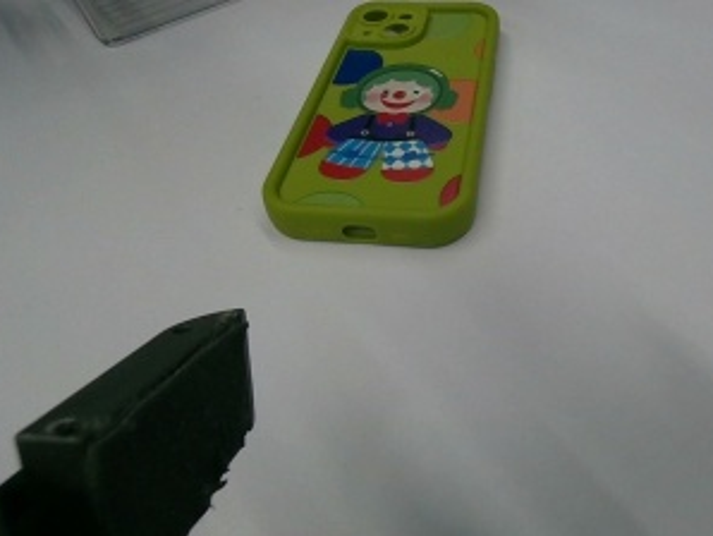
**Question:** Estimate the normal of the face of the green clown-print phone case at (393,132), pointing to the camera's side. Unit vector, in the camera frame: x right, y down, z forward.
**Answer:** [-0.19, -0.63, -0.76]

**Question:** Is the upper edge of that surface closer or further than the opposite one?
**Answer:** further

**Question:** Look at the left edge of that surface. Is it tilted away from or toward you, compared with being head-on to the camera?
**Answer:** away from me

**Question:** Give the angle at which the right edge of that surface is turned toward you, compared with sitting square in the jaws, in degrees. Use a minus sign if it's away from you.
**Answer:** 3

